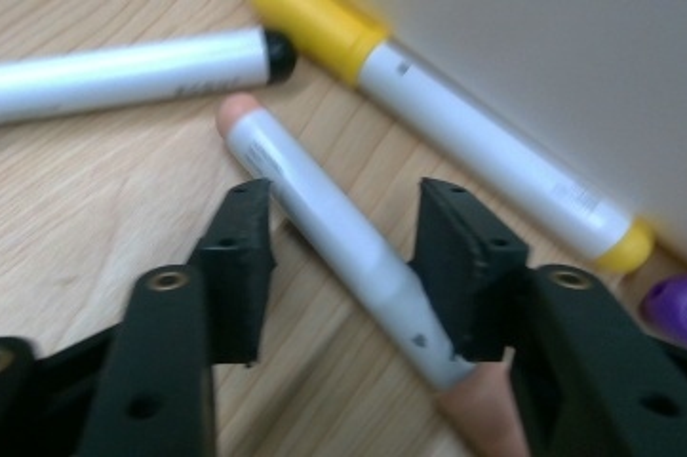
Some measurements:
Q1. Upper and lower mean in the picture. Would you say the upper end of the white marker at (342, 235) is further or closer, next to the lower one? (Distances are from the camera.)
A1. Further

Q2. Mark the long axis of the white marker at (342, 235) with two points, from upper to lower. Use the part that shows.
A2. (227, 99) and (462, 377)

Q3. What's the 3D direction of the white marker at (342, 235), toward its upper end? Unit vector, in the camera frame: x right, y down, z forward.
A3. [-0.64, -0.75, 0.18]

